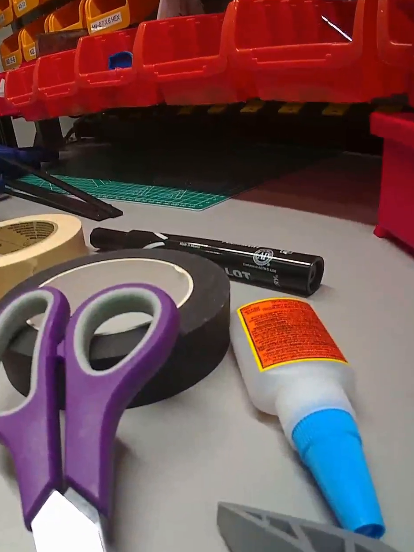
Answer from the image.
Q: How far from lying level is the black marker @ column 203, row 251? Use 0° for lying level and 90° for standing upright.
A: 2 degrees
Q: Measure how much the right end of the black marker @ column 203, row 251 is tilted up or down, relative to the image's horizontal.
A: Down by 13 degrees
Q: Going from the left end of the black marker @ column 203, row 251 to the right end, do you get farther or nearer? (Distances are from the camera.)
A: Nearer
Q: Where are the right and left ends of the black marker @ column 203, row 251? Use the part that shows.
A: column 321, row 281 and column 91, row 227
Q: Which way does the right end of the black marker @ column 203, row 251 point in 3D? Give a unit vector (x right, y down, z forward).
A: x=0.82, y=0.24, z=-0.52
